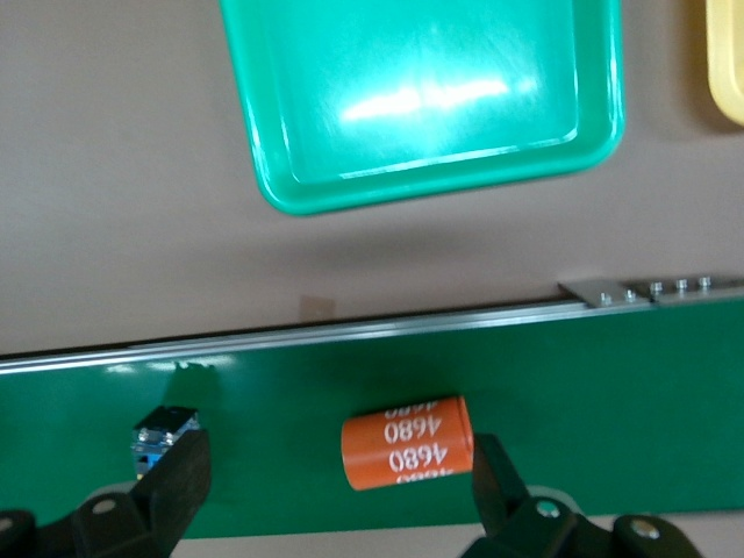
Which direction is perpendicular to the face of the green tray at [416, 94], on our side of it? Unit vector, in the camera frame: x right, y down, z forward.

x=-0.09, y=0.23, z=-0.97

